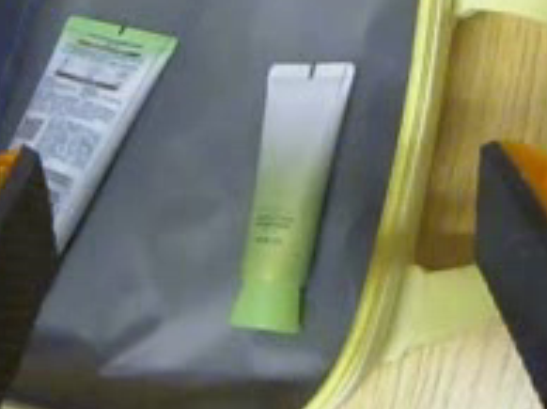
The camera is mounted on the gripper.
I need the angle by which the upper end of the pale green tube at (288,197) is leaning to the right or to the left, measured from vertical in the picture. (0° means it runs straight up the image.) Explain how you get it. Ends: upper (311,62); lower (262,331)
Result: Right by 10°
